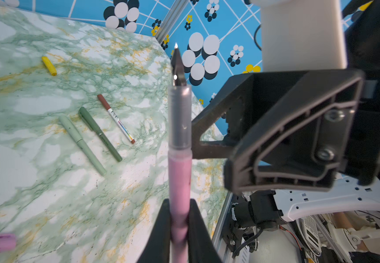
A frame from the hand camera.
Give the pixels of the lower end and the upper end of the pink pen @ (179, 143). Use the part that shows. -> (181, 262) and (178, 43)
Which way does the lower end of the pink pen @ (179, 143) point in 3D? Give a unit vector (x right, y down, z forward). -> [-0.01, 0.94, 0.33]
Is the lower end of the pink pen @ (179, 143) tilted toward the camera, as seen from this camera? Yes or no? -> no
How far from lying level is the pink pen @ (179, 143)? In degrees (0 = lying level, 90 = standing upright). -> 39 degrees
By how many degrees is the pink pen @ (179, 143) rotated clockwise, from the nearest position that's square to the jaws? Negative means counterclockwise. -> -1
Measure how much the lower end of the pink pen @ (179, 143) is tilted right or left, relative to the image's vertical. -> right by 1 degree
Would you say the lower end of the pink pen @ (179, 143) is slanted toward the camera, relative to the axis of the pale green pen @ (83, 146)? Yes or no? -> no
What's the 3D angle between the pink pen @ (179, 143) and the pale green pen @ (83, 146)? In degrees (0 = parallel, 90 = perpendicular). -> 38 degrees
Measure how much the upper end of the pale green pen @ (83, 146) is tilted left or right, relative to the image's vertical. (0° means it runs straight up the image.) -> left by 36 degrees
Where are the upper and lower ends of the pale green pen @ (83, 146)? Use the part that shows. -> (61, 115) and (104, 174)
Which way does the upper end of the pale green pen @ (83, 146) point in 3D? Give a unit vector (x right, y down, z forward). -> [-0.60, -0.79, -0.12]
